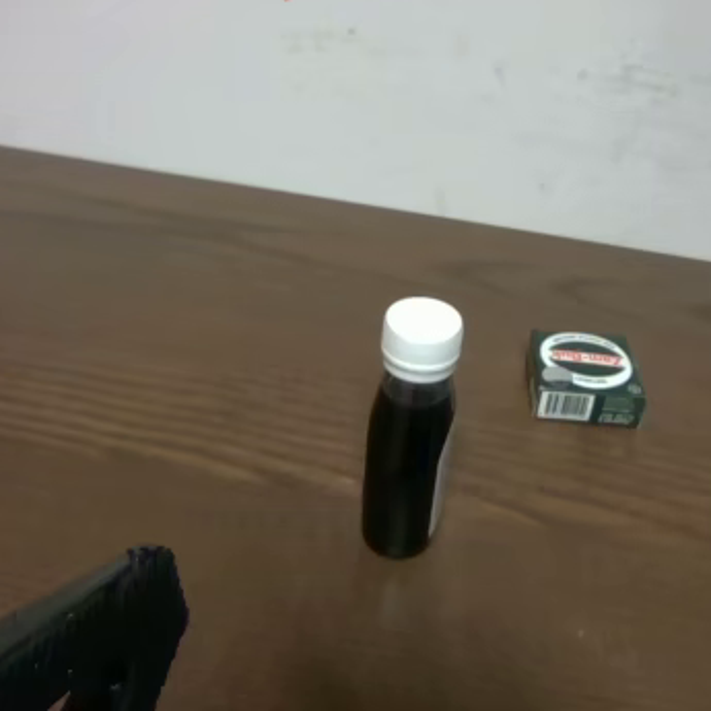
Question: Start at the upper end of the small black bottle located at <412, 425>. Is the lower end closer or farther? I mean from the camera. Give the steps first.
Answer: Ends: lower <396, 557>; upper <428, 298>
Axis, upper to lower (right, down, forward): [-0.07, 0.88, 0.47]
Result: farther

